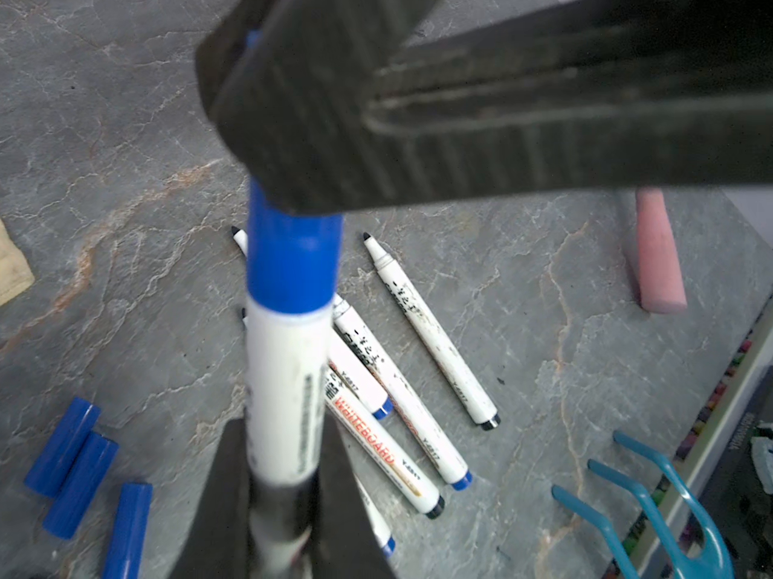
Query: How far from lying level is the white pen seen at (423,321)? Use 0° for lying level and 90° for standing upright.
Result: 1°
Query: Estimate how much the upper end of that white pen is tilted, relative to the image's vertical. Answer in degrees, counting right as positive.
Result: -34
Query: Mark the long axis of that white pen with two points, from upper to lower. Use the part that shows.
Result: (364,232) and (494,427)
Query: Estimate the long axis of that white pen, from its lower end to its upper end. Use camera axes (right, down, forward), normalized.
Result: [-0.56, -0.83, -0.05]
